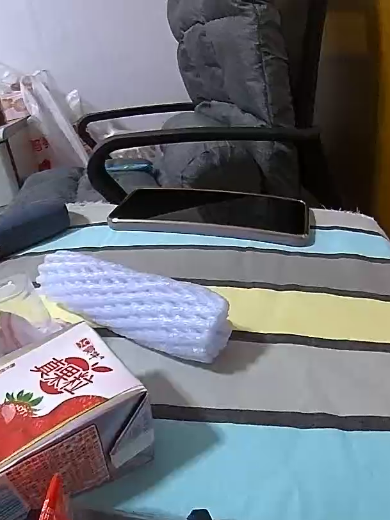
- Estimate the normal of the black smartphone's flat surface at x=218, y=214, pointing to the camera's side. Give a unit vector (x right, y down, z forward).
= [-0.05, -0.86, -0.51]
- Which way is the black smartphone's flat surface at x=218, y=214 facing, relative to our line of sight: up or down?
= Up
